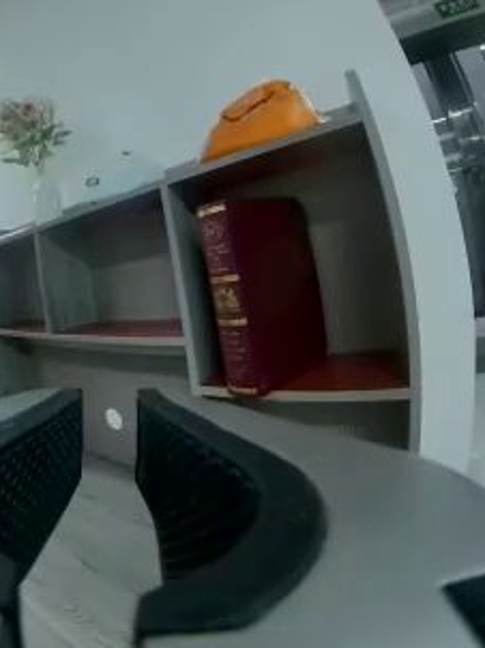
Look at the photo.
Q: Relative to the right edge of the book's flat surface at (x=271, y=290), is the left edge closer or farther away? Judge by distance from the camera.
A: closer
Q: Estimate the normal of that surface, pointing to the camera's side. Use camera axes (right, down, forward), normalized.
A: [0.72, 0.03, -0.69]
